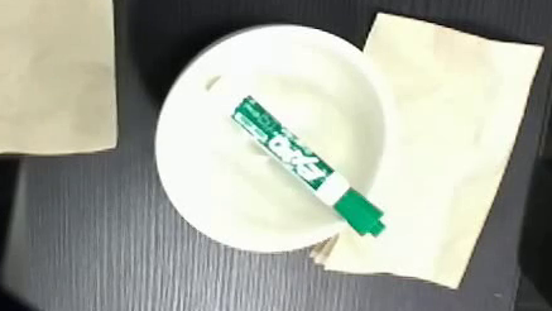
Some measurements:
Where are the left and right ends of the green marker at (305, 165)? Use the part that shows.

(233, 101) and (380, 232)

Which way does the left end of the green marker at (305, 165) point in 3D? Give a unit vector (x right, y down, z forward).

[-0.74, -0.67, 0.02]

